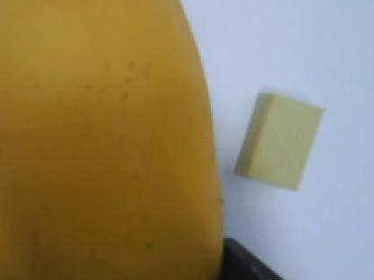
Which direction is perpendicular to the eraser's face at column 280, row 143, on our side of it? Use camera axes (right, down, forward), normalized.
(0.33, 0.10, -0.94)
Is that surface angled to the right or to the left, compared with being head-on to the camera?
right
